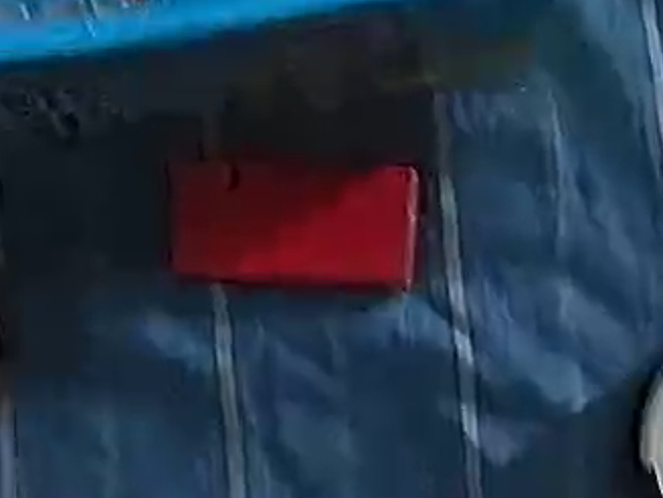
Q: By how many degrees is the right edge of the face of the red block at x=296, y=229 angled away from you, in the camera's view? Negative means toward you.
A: -4
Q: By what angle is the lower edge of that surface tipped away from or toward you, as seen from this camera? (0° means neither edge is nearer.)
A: 6 deg toward
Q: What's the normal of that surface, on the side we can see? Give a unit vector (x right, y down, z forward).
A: x=-0.04, y=-0.09, z=-1.00
